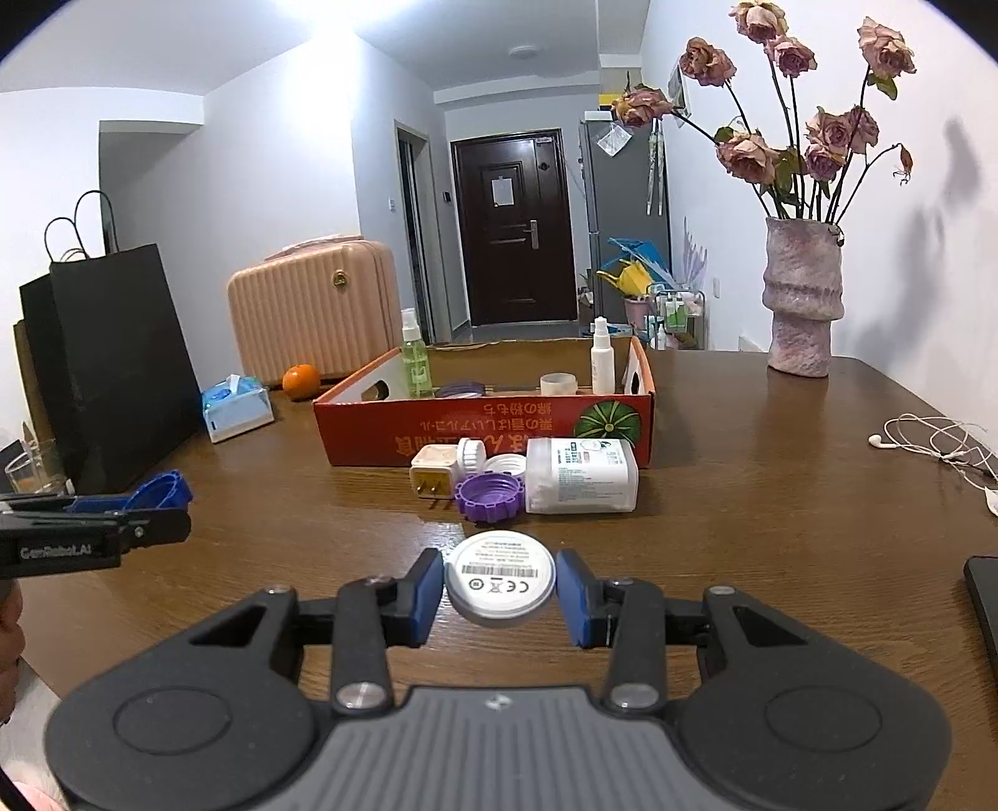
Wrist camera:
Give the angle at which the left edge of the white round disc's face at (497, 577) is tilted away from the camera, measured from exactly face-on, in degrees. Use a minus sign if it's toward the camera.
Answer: 4
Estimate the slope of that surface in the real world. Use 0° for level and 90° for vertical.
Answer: 8°.
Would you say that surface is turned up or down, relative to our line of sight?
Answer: Up.
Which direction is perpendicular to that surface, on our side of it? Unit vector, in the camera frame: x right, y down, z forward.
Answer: [-0.06, -0.88, -0.46]
